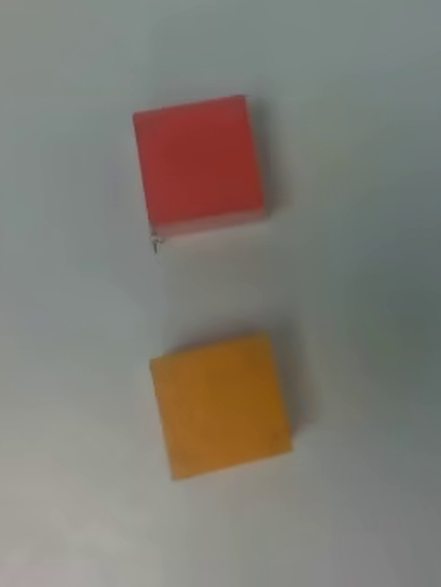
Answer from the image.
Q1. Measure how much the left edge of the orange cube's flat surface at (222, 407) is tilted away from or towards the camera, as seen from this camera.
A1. 1° towards.

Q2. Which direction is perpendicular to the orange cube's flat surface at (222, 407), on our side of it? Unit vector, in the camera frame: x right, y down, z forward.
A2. (0.02, -0.13, -0.99)

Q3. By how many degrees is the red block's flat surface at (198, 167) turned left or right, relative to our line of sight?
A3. 2° left.

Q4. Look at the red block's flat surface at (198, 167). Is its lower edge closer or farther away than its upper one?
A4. Closer.

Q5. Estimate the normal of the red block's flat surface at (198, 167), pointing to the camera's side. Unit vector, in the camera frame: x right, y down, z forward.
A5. (-0.01, -0.16, -0.99)

